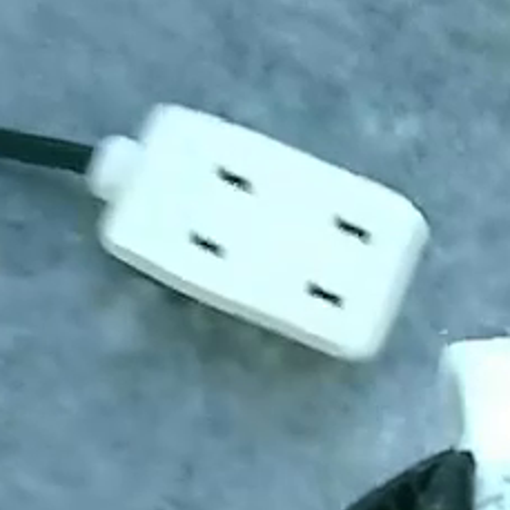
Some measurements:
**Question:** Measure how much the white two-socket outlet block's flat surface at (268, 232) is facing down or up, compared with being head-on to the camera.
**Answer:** 10° up

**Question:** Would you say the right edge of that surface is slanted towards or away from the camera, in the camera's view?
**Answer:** towards the camera

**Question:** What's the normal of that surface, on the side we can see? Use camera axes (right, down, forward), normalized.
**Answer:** (-0.23, -0.15, -0.96)

